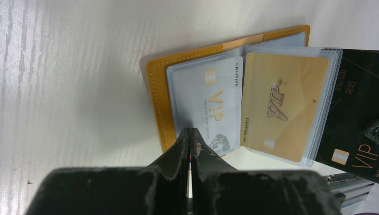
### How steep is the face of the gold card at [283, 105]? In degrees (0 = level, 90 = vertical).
62°

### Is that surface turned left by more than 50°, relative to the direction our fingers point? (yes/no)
no

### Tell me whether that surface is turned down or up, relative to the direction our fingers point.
up

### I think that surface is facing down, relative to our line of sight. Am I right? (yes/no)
yes

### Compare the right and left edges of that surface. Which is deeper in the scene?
left

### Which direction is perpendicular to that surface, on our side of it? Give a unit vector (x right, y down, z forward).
[-0.58, 0.29, -0.76]

